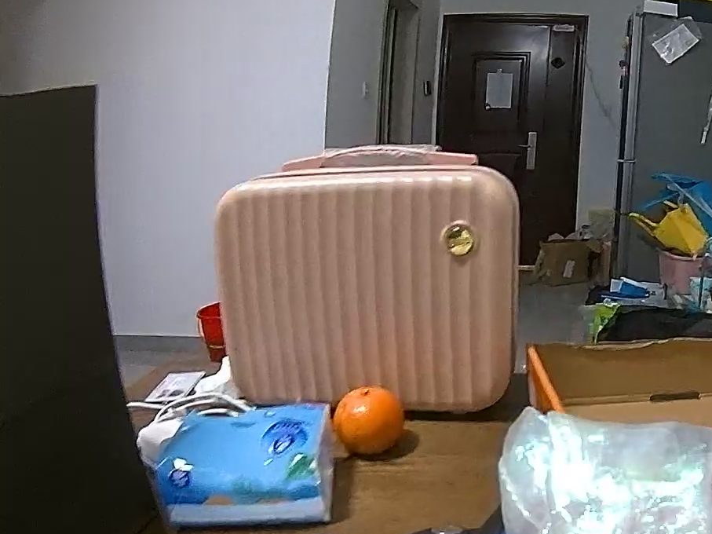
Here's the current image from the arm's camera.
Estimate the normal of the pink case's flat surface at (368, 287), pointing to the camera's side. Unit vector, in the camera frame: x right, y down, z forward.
[-0.30, 0.19, -0.94]
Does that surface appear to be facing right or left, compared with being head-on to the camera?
Left
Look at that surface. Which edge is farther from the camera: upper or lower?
The lower edge
